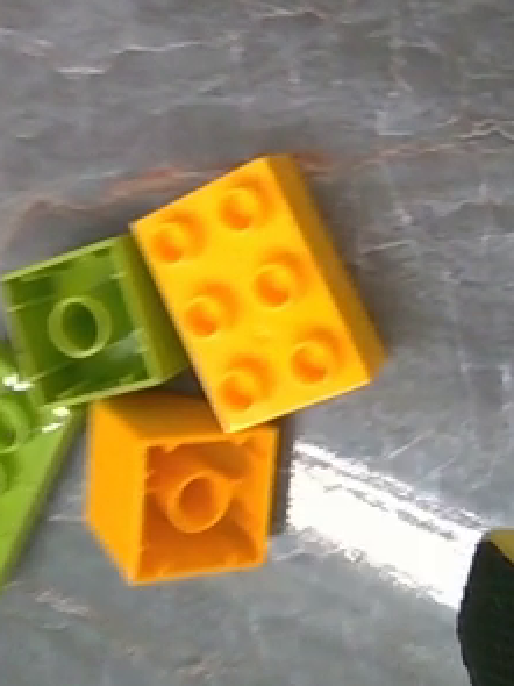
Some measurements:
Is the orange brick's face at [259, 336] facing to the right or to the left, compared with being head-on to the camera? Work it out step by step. Normal (right, down, forward): [-0.28, 0.20, -0.94]
Result: left
